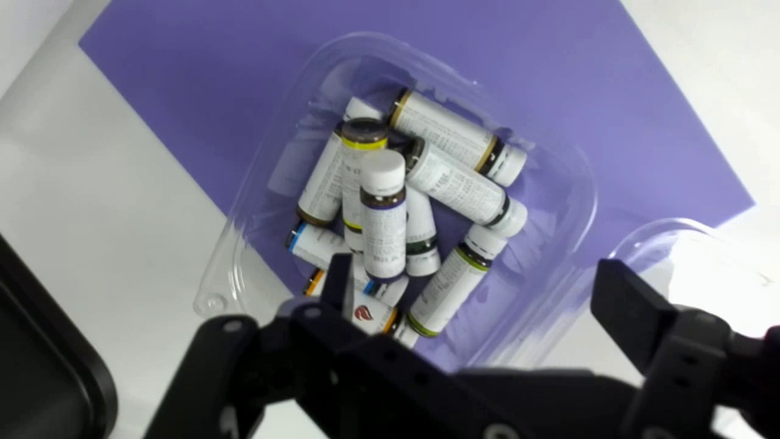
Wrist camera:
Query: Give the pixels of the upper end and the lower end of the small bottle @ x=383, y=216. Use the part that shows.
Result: x=381, y=149 and x=385, y=282
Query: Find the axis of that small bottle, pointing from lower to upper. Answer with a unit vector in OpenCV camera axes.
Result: x=-0.02, y=-0.80, z=-0.60
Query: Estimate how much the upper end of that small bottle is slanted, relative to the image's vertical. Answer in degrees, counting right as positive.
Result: -2
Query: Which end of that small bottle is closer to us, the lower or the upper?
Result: upper
